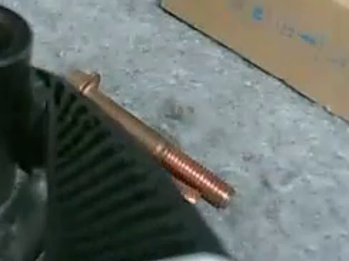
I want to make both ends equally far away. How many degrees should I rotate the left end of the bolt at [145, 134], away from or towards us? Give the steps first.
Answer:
Ends: left [70, 71]; right [227, 204]
Axis, right to left (right, down, forward): [-0.77, -0.62, 0.18]
Result: Turn it towards us by 12 degrees
